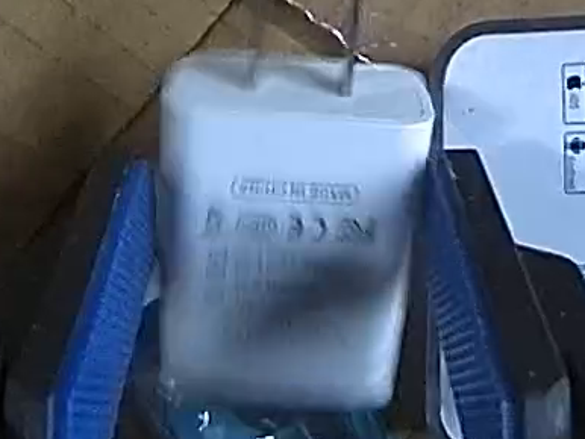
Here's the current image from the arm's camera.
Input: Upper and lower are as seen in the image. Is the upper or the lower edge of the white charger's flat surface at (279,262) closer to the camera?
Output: the upper edge
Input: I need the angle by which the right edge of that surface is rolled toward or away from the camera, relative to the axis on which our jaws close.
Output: toward the camera by 1°
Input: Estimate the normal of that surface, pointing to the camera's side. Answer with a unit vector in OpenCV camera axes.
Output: (-0.01, 0.35, -0.94)
